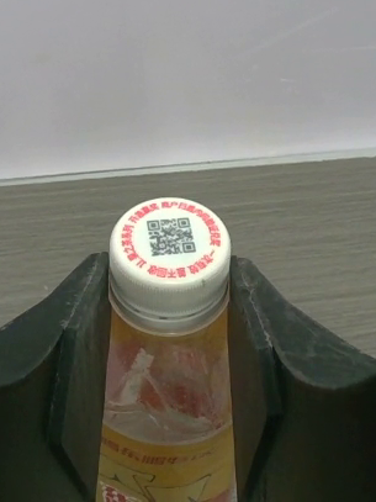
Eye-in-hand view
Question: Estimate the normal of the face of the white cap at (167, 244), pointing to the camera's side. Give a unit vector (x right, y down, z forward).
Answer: (0.00, -0.55, -0.84)

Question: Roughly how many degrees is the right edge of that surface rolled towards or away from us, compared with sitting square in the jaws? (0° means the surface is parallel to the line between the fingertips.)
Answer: Towards by 2°.

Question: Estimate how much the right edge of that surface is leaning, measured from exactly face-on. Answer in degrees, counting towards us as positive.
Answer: 2

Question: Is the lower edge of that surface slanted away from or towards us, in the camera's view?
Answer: Towards.

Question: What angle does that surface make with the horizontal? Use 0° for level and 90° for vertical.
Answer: 6°.

